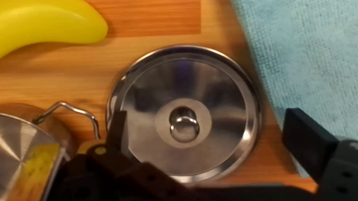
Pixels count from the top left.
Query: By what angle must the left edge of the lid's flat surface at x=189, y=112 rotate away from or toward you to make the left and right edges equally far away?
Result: turn it away from me by 2°
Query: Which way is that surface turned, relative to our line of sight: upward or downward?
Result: downward
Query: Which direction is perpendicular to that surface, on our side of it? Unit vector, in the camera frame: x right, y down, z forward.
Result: [0.01, 0.28, -0.96]
